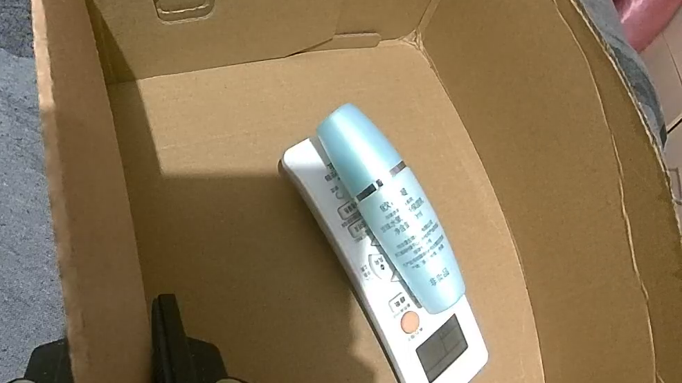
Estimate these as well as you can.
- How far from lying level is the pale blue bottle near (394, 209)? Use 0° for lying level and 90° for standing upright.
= 5 degrees
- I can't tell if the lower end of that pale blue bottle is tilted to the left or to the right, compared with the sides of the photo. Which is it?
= Right
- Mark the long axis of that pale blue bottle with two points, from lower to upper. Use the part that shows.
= (446, 309) and (331, 113)
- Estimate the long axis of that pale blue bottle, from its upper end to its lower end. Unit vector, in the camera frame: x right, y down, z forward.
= x=0.55, y=0.83, z=-0.08
